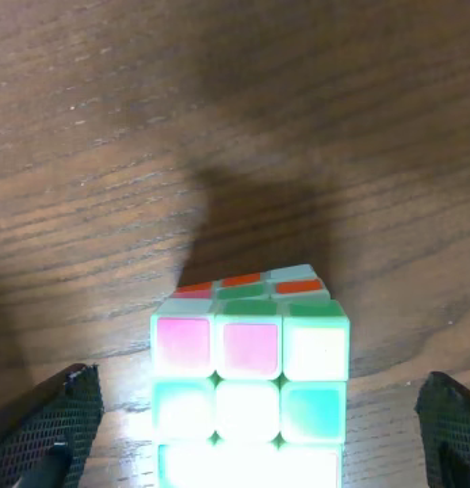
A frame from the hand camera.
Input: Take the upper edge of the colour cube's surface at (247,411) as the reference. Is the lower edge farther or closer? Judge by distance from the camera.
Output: farther
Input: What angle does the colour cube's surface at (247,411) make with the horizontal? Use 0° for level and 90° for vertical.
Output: 2°
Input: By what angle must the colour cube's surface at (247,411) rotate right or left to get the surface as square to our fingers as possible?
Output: turn it 3° right
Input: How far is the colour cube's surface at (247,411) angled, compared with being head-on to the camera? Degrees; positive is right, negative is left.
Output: -5
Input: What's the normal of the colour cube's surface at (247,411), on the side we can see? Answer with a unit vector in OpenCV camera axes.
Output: x=-0.11, y=0.11, z=-0.99
